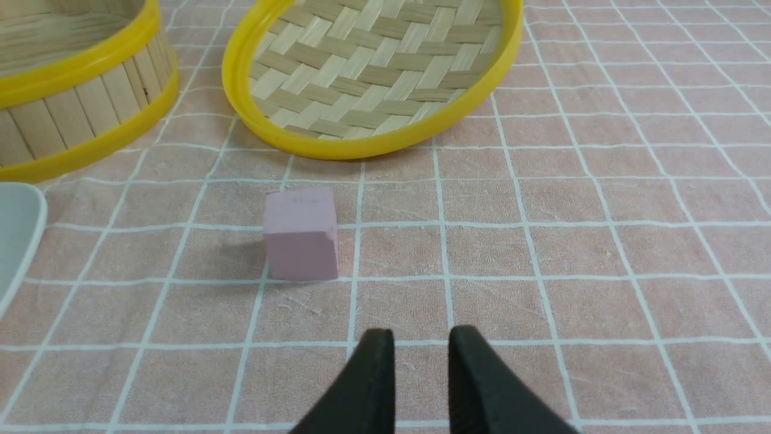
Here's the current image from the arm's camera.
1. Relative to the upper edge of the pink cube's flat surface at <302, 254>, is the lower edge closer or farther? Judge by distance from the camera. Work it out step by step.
Normal (right, down, forward): [0.04, 0.66, -0.75]
Result: farther
